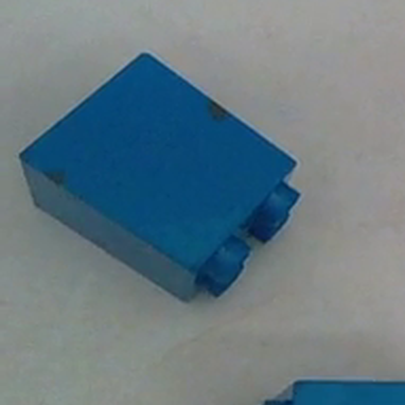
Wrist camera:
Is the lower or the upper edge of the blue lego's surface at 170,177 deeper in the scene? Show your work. Normal (right, down, forward): [0.05, -0.27, -0.96]
Result: The upper edge.
